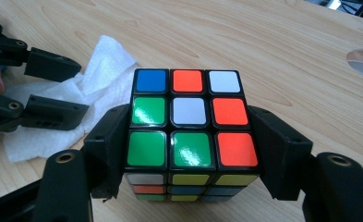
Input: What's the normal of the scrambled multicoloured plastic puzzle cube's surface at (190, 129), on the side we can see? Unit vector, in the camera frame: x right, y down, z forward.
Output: [0.06, -0.58, -0.81]
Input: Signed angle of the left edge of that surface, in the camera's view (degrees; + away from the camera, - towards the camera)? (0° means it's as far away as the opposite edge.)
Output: -7
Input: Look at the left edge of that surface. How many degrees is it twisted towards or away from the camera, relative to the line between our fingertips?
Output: 0°
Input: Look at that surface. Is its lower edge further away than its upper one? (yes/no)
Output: no
